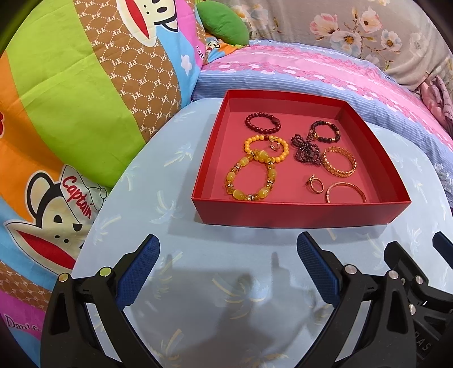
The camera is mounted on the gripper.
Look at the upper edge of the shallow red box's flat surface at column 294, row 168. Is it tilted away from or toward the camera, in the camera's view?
Away
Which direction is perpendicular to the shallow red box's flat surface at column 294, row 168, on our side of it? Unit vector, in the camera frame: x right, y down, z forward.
(-0.09, -0.62, -0.78)
